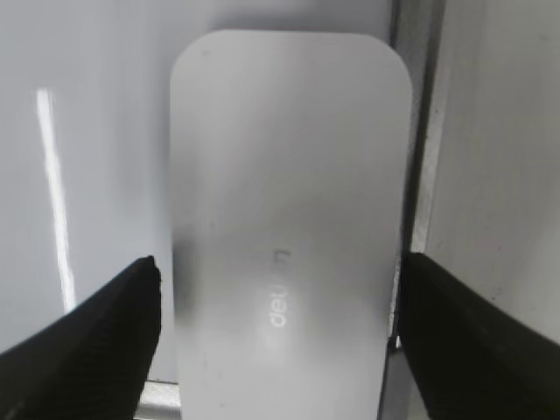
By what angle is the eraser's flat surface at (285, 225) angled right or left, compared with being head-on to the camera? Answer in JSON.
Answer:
{"direction": "left", "degrees": 4}
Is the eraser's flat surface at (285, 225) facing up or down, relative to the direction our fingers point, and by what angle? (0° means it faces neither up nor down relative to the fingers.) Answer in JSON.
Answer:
{"direction": "up", "degrees": 11}
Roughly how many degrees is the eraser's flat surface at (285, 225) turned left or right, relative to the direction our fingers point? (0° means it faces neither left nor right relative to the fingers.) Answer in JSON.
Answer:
{"direction": "left", "degrees": 6}
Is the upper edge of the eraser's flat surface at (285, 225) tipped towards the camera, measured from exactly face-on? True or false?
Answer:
True
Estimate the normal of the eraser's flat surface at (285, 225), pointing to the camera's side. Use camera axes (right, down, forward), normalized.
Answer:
(-0.08, 0.26, -0.96)
